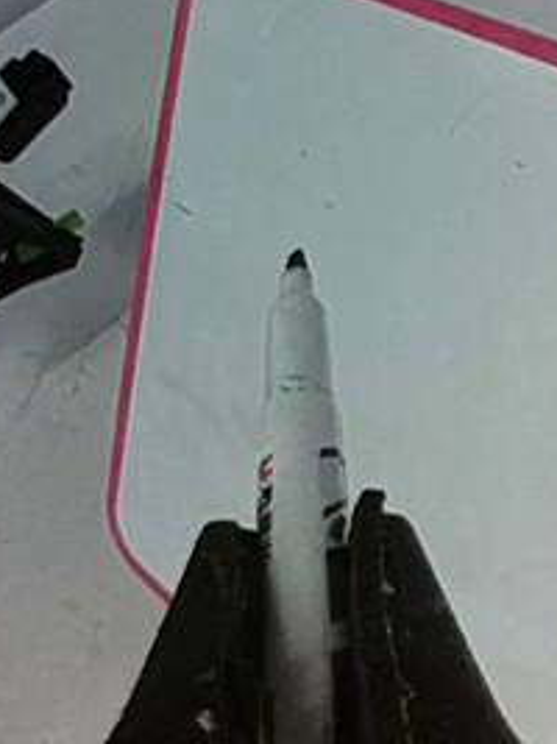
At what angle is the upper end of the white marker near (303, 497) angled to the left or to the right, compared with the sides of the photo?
To the left by 1°

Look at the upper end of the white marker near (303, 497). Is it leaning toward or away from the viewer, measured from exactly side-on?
Away from the viewer

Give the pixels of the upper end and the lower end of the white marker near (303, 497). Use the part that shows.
(298, 252) and (309, 743)

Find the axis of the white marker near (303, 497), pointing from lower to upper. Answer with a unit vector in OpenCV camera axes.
[0.01, -0.61, 0.79]

